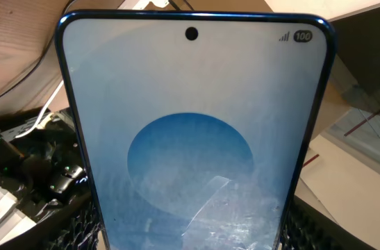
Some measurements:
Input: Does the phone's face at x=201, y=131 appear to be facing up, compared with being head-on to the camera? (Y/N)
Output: N
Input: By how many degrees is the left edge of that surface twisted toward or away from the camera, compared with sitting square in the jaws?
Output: 2 deg away
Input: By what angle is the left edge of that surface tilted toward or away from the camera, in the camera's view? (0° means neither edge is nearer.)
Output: 0 deg
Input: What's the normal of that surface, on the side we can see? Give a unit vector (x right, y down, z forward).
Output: [-0.05, 0.41, -0.91]
